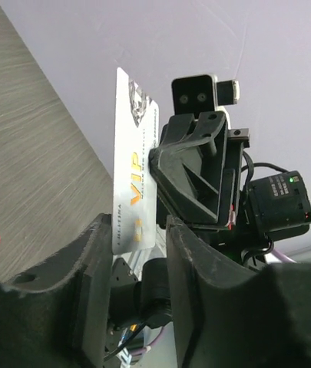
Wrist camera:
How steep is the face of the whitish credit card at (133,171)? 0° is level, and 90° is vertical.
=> 21°.
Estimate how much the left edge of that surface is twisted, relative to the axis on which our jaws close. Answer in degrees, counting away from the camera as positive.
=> -67
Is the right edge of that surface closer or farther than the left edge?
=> Farther.
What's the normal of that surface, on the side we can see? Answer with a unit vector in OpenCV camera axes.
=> [0.93, -0.03, -0.36]
